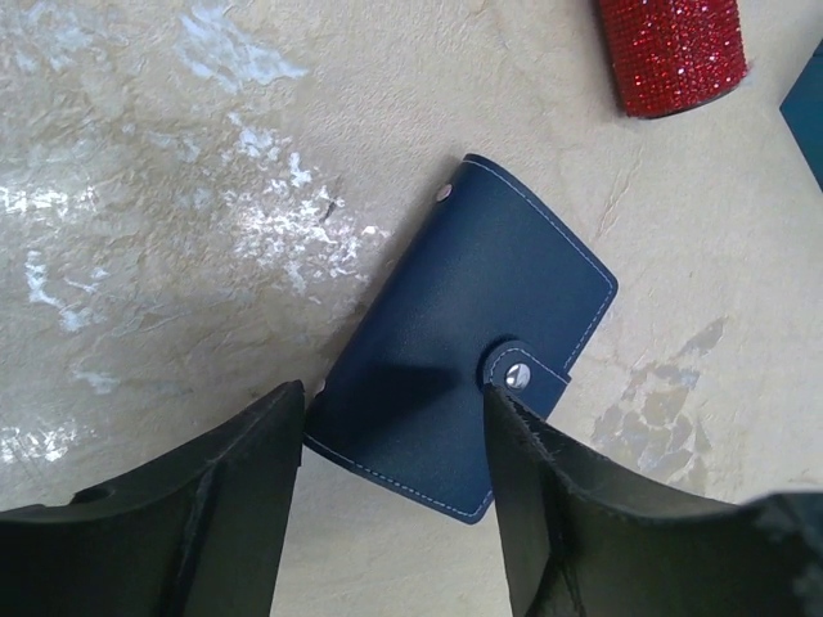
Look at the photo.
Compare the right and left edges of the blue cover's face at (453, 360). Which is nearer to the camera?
Left

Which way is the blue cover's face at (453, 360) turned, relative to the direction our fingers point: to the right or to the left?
Right

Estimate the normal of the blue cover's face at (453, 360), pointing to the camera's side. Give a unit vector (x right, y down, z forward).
x=0.38, y=0.21, z=-0.90

